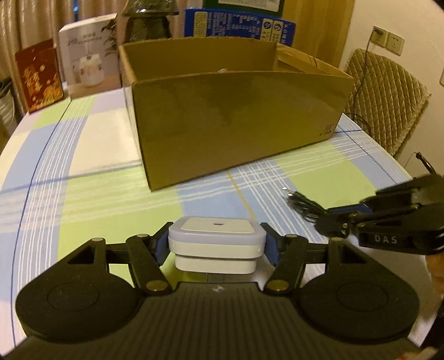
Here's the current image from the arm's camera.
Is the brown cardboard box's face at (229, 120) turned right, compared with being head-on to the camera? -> Yep
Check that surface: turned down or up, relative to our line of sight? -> Down
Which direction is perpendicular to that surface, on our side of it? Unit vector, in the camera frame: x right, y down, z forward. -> x=0.48, y=0.66, z=-0.58
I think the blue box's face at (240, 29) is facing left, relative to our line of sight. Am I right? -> Nope
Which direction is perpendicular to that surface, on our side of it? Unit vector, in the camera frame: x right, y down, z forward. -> x=0.20, y=0.74, z=-0.65
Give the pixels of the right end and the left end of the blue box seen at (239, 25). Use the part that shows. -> (294, 34) and (184, 23)
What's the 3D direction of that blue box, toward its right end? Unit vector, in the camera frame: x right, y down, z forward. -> x=0.98, y=-0.10, z=0.19
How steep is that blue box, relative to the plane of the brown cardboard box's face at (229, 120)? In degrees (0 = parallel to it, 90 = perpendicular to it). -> 17°
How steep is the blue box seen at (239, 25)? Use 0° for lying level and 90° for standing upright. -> 2°
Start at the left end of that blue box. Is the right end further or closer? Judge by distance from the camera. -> Further
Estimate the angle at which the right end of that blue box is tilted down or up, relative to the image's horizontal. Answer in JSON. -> {"direction": "down", "degrees": 6}
